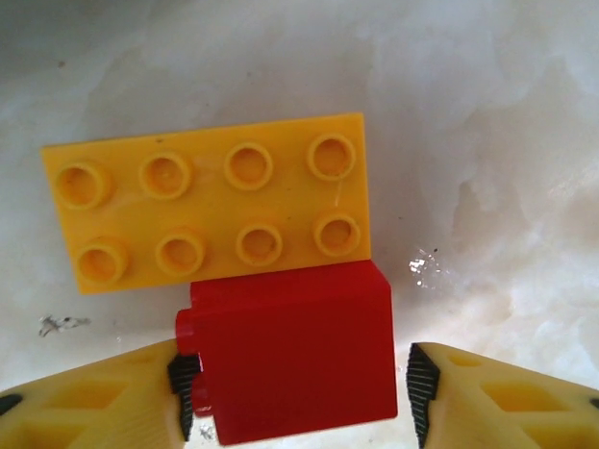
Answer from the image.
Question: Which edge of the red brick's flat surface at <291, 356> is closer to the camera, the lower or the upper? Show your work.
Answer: Normal (right, down, forward): x=0.09, y=0.25, z=-0.96
Result: Upper.

